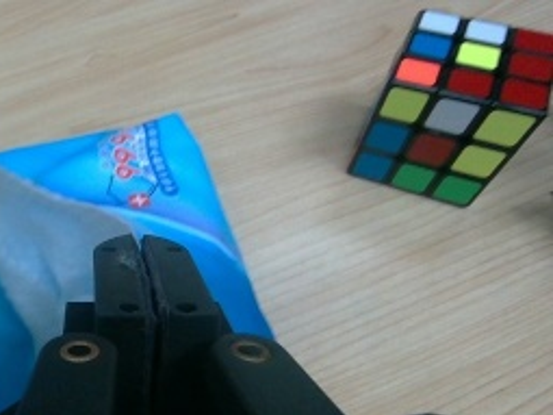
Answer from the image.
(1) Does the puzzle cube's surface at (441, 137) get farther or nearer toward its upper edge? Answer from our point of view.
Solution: nearer
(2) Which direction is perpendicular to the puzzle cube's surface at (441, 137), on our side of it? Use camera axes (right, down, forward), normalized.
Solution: (-0.29, 0.70, -0.66)
